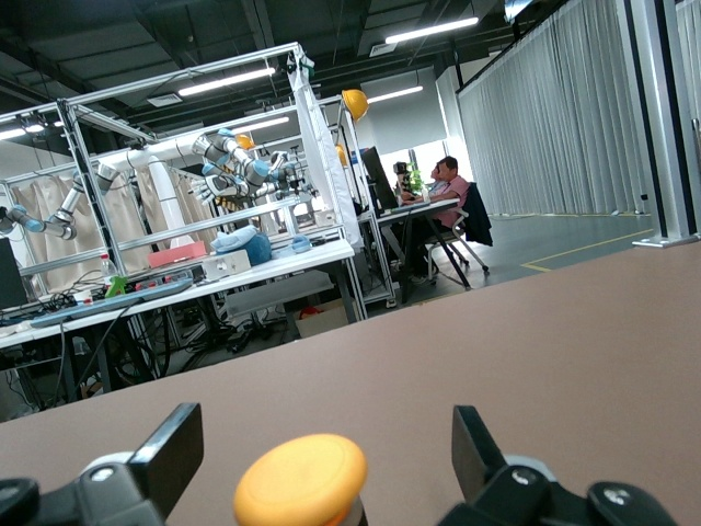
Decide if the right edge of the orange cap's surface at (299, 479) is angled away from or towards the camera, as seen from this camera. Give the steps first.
Normal (right, down, forward): (-0.20, -0.93, -0.32)
Result: towards

